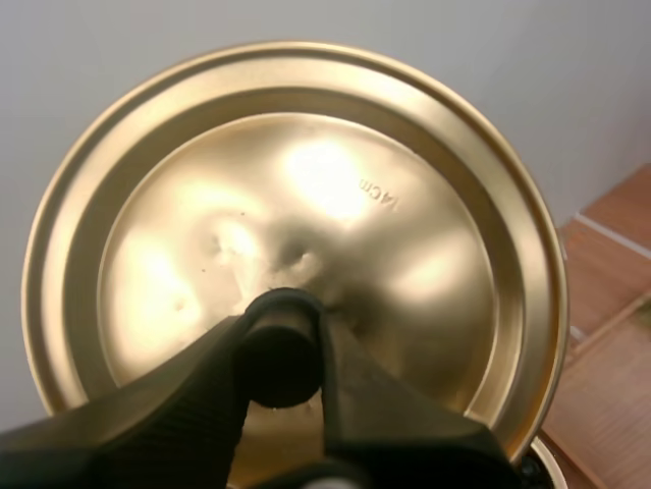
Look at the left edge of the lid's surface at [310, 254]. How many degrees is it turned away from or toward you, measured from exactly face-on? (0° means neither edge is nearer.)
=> away from me by 5°
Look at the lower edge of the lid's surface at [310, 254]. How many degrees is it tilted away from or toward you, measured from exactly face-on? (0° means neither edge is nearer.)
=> away from me by 8°
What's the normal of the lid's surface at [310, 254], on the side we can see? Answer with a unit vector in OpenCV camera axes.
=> (-0.05, 0.12, -0.99)
